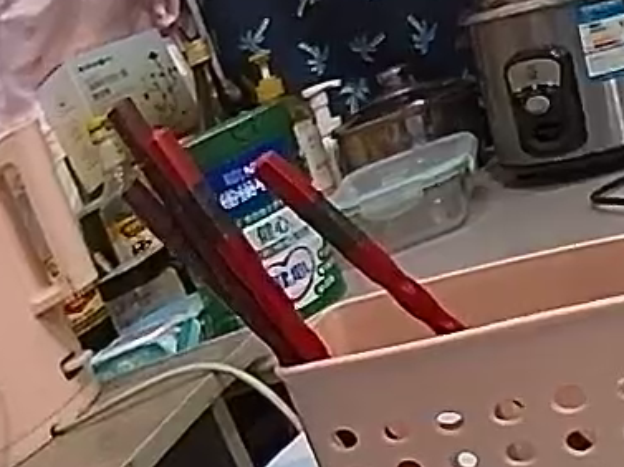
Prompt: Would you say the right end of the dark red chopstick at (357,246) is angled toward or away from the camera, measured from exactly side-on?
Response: Away

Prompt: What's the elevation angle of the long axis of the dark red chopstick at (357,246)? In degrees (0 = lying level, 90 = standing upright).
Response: 63°

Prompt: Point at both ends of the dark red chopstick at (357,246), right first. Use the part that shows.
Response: (456,335) and (260,157)

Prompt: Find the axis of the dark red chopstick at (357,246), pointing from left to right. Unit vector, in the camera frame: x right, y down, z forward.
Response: [0.73, 0.64, 0.23]

